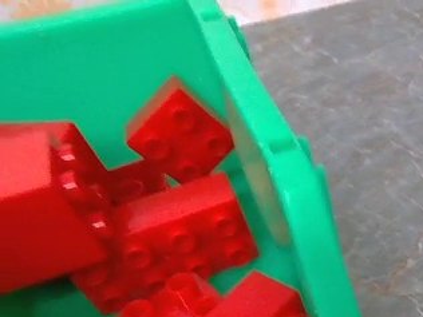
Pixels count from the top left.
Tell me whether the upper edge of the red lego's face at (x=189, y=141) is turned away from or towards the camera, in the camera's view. towards
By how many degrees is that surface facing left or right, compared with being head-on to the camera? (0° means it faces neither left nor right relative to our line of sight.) right by 4 degrees
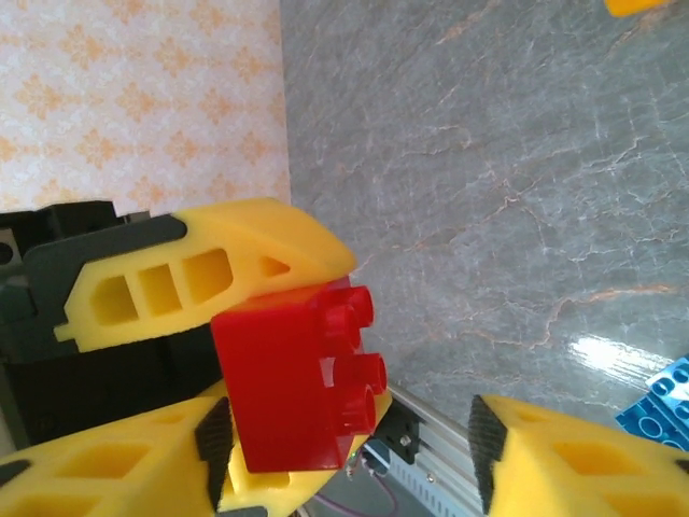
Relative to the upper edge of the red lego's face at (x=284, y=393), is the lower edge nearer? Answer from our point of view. nope
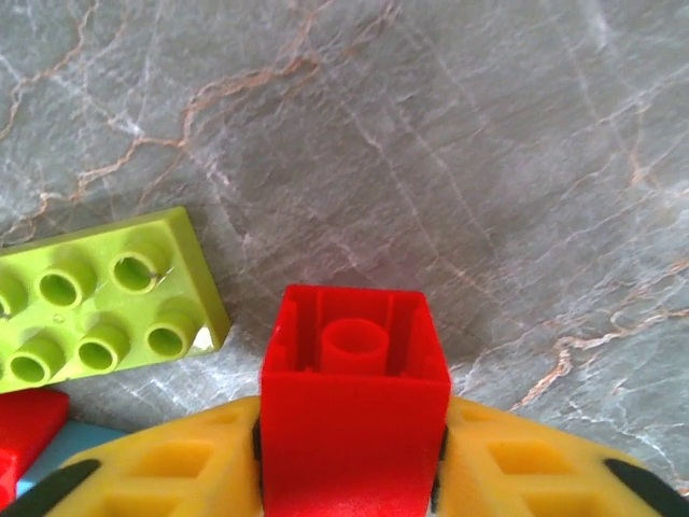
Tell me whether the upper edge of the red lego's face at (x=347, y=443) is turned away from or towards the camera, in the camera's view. towards
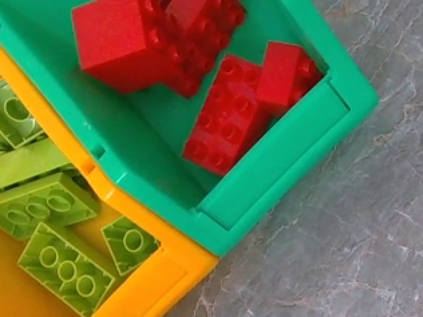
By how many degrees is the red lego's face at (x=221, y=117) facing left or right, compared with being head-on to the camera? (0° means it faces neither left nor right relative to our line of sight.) left by 29 degrees
